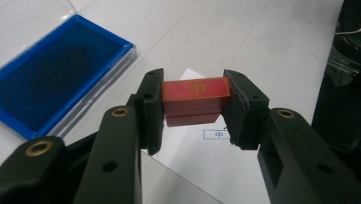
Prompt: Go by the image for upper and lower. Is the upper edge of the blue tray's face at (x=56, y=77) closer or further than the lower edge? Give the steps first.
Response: Normal (right, down, forward): (0.09, -0.45, -0.89)
Result: Further

